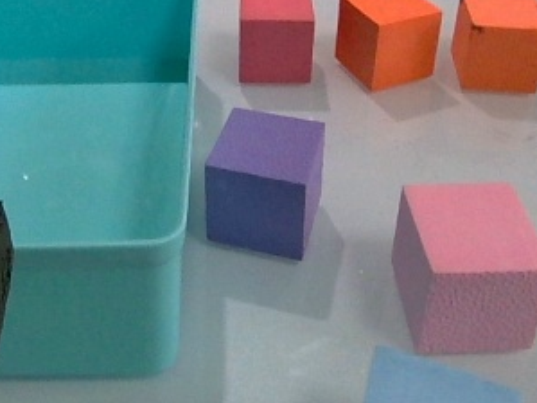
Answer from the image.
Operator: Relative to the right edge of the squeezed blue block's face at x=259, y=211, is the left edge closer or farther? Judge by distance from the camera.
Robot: farther
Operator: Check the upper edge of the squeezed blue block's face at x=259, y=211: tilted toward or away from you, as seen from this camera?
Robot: toward
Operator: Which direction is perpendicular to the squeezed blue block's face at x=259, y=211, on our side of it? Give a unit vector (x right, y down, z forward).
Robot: x=-0.23, y=0.68, z=-0.69
